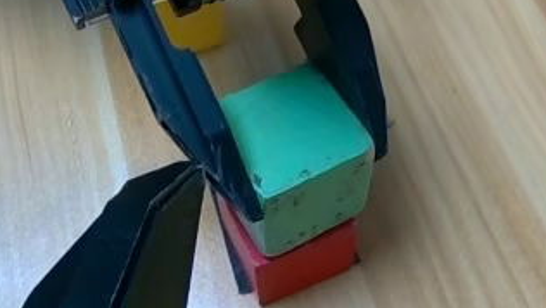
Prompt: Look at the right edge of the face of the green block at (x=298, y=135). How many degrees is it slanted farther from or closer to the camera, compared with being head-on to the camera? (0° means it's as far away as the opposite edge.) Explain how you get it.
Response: Normal (right, down, forward): (-0.04, -0.57, -0.82)
Result: Closer by 1°

